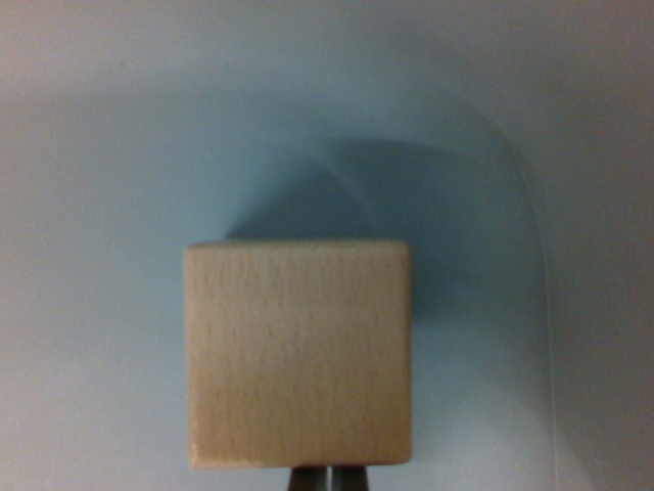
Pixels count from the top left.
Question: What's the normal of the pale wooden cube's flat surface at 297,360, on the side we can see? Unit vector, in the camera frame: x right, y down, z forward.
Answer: x=-0.03, y=-0.01, z=-1.00

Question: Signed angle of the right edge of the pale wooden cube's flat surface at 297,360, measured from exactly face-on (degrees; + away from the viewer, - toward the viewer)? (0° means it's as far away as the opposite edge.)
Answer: -4

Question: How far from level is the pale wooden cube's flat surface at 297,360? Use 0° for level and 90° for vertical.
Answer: 5°.

